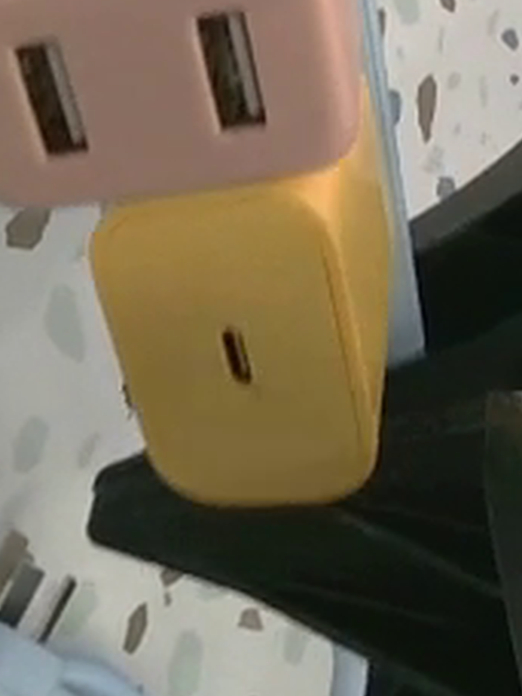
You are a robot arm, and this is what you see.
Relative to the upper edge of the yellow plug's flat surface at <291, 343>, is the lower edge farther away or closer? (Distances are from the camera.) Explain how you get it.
Normal (right, down, forward): (-0.07, 0.65, -0.76)
Result: Farther away
